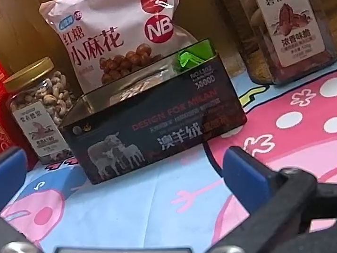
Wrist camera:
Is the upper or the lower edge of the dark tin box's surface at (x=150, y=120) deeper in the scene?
the lower edge

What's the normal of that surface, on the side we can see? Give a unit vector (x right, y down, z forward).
[0.00, 0.40, -0.92]

